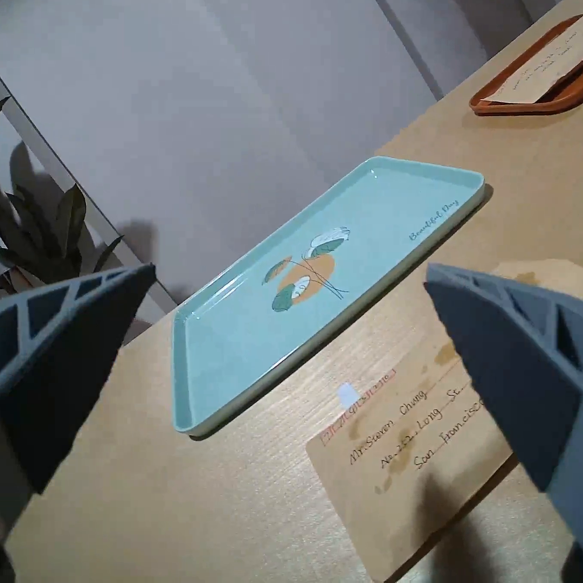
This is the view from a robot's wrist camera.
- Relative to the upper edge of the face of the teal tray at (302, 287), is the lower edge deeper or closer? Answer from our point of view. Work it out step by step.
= Normal (right, down, forward): x=-0.57, y=-0.68, z=-0.46
Result: Closer.
